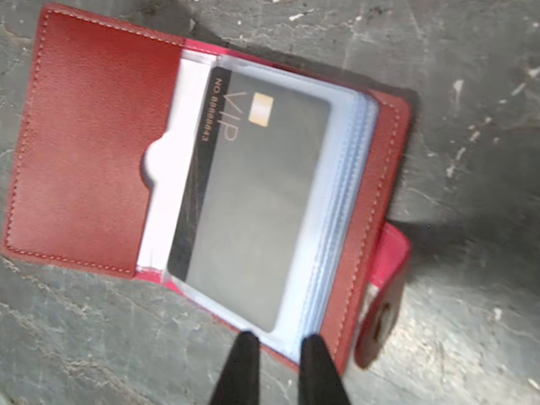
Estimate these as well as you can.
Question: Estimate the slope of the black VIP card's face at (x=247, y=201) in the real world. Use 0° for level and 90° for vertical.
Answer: 1 deg

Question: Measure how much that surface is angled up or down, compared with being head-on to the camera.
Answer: down by 9 deg

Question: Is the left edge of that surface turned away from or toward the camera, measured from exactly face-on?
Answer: away from the camera

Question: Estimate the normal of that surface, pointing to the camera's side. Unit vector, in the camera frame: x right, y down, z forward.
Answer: (-0.47, 0.13, -0.87)

